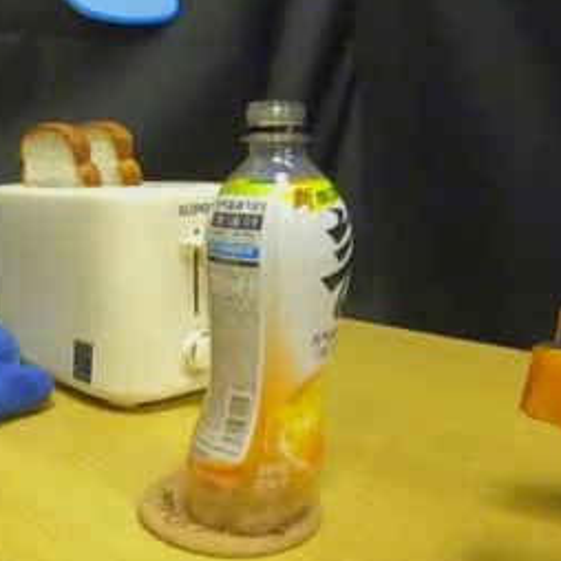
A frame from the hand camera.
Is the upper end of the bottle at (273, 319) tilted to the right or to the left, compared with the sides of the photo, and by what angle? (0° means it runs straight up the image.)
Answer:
4 degrees to the right.
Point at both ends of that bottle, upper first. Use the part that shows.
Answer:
(272, 102) and (243, 534)
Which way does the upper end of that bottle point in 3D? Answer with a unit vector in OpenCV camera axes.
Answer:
x=0.03, y=-1.00, z=-0.07
